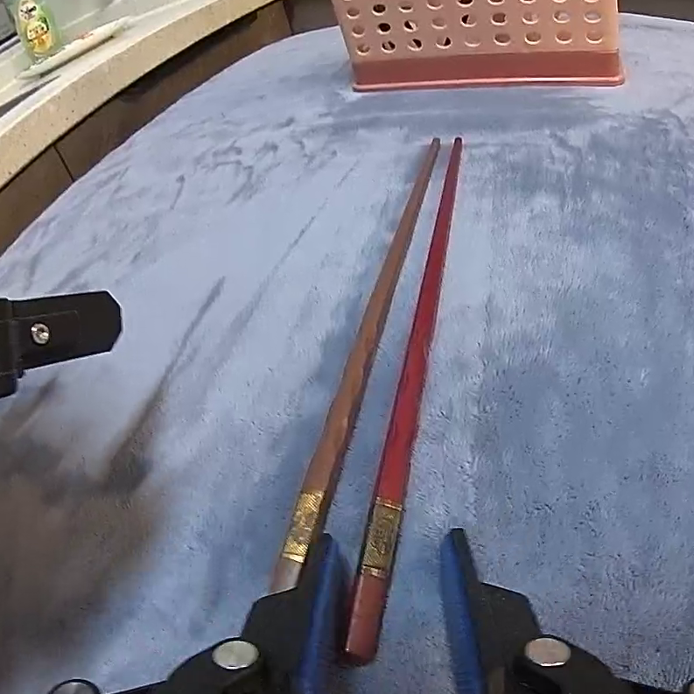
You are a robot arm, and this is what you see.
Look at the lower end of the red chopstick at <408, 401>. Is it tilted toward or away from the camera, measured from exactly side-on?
toward

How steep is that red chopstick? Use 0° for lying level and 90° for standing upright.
1°

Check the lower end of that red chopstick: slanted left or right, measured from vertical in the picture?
left

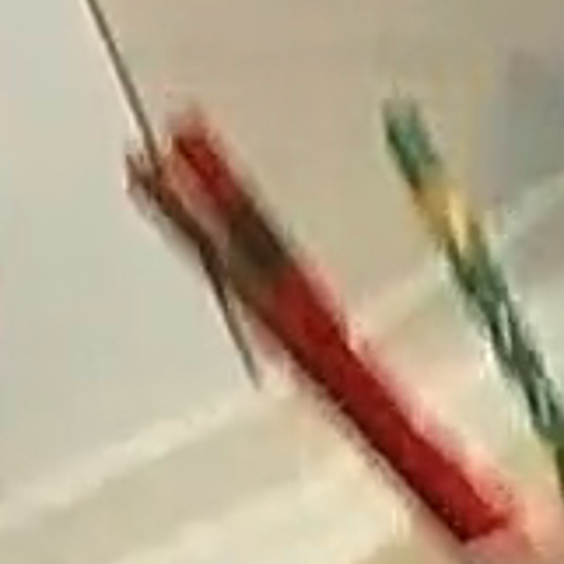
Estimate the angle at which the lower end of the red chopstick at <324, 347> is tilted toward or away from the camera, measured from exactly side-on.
away by 4°

